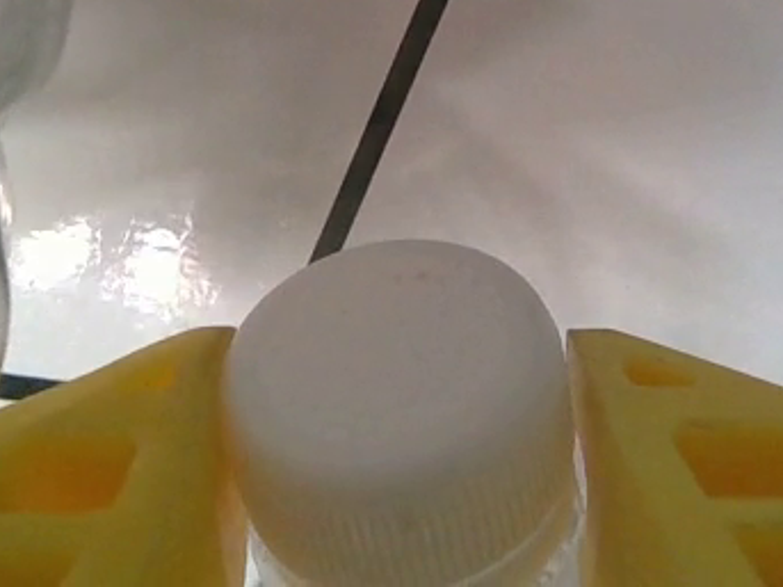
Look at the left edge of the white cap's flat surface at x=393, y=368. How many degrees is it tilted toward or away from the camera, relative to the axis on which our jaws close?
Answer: 0°.
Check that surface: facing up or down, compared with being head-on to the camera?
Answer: Up.
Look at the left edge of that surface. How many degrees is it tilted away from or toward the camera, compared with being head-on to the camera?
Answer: Away from the camera by 2°.
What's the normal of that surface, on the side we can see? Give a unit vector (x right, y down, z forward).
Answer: [-0.02, -0.64, -0.77]
